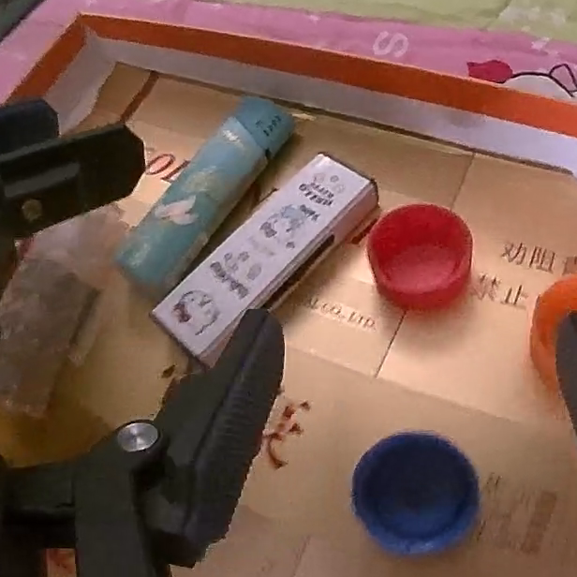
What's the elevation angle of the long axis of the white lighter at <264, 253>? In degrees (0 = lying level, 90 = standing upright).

4°

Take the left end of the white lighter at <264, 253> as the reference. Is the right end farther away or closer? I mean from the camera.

farther away

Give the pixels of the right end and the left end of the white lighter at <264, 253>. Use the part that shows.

<360, 169> and <169, 337>

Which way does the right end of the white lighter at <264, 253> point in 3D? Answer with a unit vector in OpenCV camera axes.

[0.72, -0.67, 0.18]

